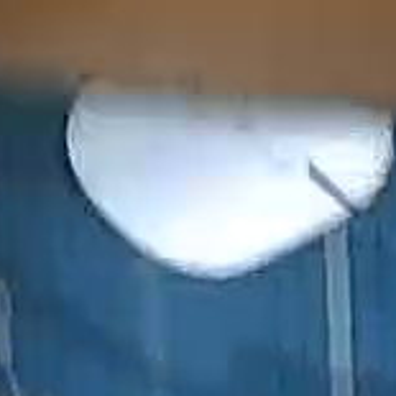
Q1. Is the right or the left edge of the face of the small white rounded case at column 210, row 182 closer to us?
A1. right

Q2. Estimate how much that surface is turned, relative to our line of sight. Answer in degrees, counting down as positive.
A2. 40

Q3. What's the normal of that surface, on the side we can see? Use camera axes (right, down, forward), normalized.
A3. x=-0.13, y=0.64, z=-0.76

